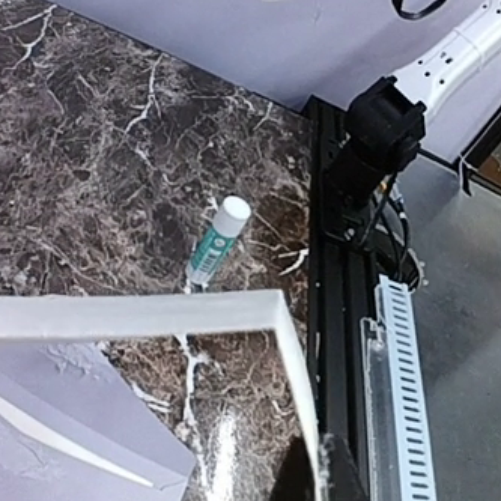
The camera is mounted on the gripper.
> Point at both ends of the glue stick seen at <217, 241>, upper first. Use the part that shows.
<242, 199> and <192, 283>
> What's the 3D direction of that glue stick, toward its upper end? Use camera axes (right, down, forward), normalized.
x=0.41, y=-0.62, z=-0.67
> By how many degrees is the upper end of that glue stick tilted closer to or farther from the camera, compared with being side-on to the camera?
44 degrees closer
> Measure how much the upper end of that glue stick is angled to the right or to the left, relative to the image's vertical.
31 degrees right
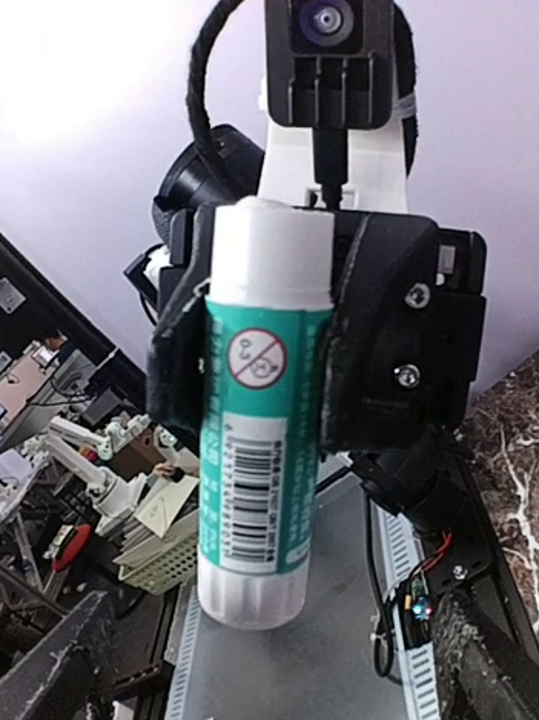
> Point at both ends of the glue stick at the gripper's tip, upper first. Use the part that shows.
<272, 199> and <248, 629>
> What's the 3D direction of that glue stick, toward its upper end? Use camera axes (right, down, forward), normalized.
x=0.06, y=-0.98, z=-0.21
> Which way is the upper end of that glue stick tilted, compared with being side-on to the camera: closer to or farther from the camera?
Closer
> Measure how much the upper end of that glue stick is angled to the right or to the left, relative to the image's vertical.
3 degrees right
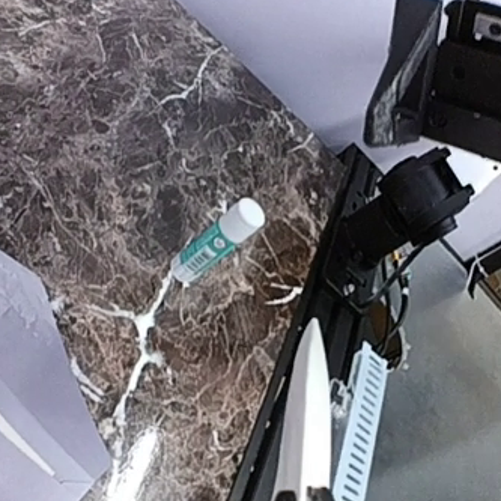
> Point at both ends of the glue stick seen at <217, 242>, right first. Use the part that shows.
<260, 206> and <174, 277>
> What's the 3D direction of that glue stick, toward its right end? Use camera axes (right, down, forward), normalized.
x=0.63, y=-0.48, z=-0.61
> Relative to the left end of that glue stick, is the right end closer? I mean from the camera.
Yes
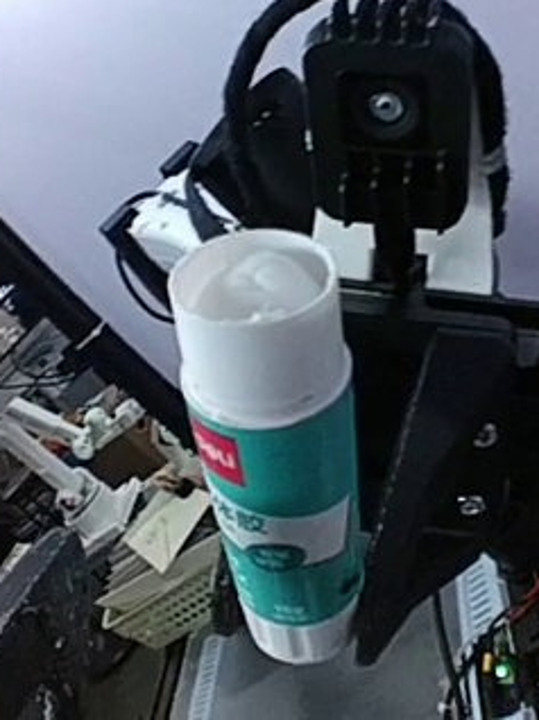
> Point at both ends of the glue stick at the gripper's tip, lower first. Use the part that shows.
<322, 661> and <244, 231>
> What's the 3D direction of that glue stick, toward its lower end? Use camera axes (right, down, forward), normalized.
x=0.14, y=0.84, z=0.53
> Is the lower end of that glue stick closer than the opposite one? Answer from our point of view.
No
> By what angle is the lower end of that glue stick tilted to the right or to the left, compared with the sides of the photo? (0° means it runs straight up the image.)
10 degrees right
